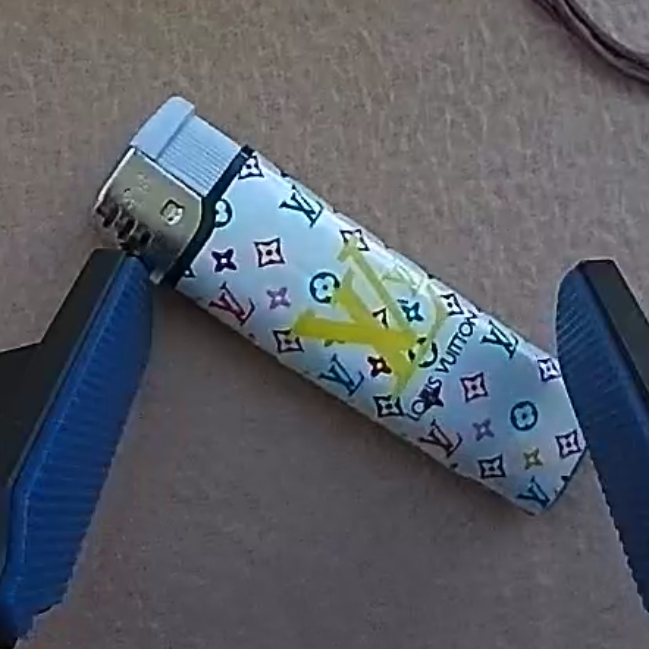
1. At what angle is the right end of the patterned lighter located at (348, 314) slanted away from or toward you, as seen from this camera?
10 deg away from me
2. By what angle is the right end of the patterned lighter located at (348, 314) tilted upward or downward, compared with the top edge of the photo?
36 deg downward
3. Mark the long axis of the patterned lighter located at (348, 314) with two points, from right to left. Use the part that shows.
(577, 469) and (127, 145)
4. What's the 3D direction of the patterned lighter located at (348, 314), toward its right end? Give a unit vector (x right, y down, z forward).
(0.80, 0.59, 0.14)
